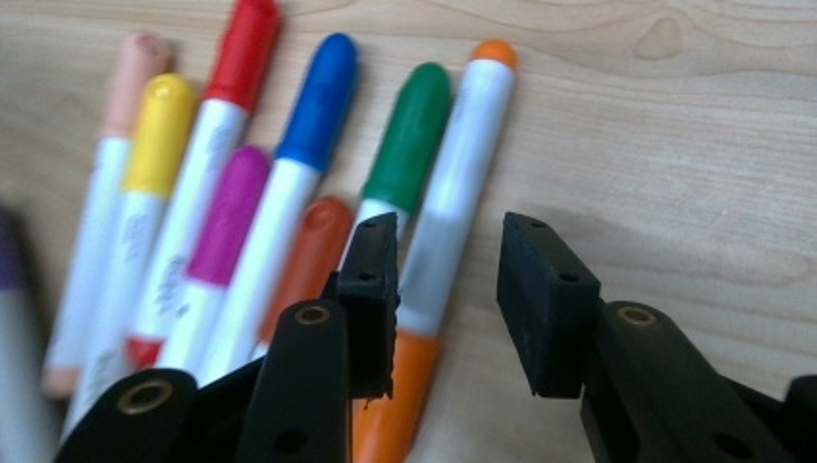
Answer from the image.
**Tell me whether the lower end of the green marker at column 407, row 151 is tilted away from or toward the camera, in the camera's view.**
toward the camera

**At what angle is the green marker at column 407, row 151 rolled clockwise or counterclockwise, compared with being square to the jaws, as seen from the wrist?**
22° clockwise

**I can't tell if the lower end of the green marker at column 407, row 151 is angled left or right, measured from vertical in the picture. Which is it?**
left

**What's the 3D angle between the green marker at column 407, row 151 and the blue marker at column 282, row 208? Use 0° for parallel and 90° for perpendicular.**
2°

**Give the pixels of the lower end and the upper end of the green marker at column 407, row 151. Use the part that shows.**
column 376, row 232 and column 439, row 65

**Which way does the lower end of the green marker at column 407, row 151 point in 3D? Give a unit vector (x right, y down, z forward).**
[-0.34, 0.93, -0.15]

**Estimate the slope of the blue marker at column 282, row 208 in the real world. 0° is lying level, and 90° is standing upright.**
1°

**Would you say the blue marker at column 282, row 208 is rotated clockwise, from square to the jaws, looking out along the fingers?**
yes

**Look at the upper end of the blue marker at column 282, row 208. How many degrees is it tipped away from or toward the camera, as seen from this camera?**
5° away from the camera

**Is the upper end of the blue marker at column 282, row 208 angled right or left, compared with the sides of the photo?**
right

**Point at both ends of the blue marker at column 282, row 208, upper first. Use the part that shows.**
column 349, row 37 and column 213, row 387

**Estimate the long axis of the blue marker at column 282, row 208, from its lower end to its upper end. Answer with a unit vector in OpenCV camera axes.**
[0.33, -0.94, 0.13]

